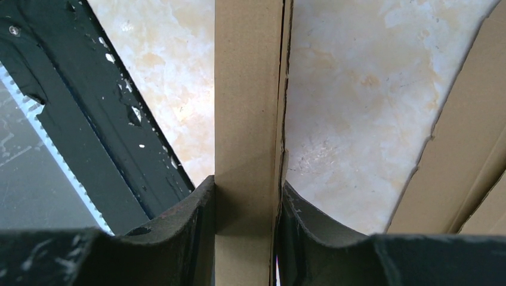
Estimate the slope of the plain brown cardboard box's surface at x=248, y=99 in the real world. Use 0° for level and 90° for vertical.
6 degrees
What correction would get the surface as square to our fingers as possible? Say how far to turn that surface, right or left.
turn it right by 16 degrees
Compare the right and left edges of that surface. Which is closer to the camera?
the right edge
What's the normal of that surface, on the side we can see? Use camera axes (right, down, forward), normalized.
x=-0.21, y=0.21, z=-0.96
